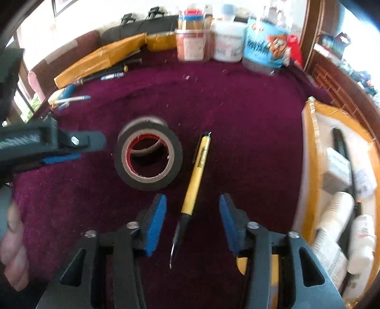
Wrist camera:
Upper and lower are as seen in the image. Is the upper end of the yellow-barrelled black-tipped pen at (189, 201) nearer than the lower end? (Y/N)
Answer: N
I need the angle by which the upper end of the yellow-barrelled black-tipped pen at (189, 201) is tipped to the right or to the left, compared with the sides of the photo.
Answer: 16 degrees to the right
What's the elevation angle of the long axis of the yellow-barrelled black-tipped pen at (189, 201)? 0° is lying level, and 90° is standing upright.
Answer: 3 degrees
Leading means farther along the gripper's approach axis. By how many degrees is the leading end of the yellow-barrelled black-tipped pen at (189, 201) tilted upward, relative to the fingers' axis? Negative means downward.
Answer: 49
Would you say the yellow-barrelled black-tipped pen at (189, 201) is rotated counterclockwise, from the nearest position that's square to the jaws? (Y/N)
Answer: N
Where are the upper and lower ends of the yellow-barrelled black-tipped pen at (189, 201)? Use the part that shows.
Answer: (208, 132) and (169, 268)
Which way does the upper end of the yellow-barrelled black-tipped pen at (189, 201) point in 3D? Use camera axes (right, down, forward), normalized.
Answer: (0.27, -0.84, 0.47)
